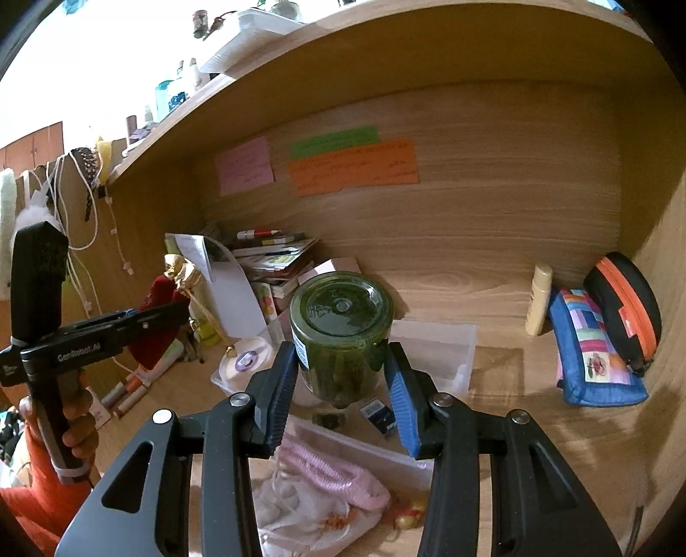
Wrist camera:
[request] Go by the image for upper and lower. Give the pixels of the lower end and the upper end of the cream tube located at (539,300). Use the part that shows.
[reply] (530,335) and (544,264)
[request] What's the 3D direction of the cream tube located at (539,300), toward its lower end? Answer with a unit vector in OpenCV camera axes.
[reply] x=0.20, y=0.88, z=0.43
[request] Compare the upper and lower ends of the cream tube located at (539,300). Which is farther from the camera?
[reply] Lower.
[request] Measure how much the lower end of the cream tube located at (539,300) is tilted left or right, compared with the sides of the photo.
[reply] 11° left.
